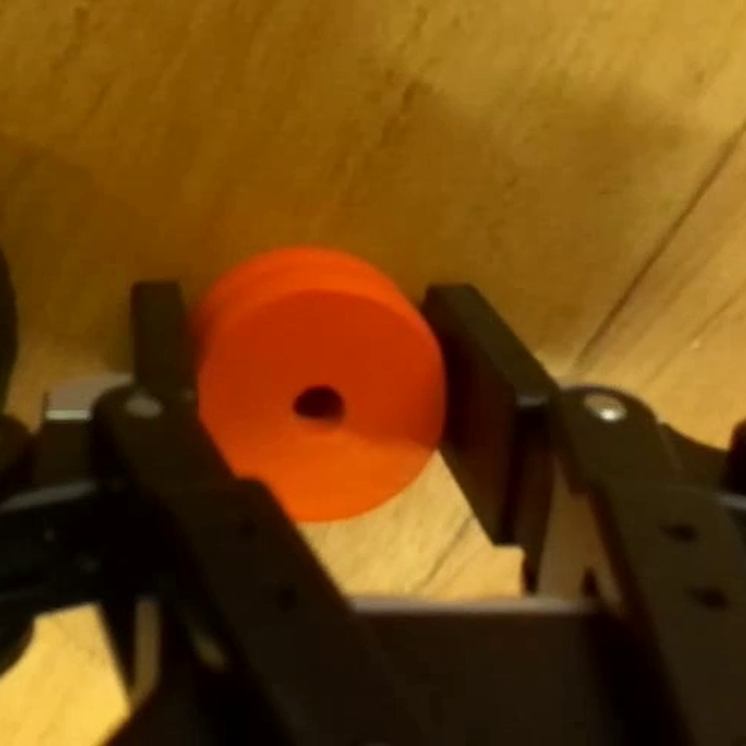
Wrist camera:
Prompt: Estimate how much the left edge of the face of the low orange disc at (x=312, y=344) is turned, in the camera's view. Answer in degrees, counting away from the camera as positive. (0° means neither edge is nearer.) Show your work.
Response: Normal (right, down, forward): (0.21, 0.39, -0.90)
Result: -10

